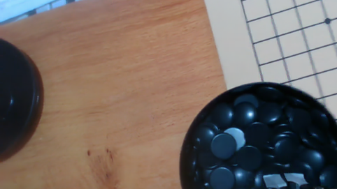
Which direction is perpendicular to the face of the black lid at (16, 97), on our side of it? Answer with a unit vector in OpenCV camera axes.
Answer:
x=-0.28, y=-0.19, z=-0.94
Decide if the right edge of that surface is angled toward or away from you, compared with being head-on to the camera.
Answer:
toward
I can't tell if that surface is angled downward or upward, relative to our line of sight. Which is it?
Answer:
up
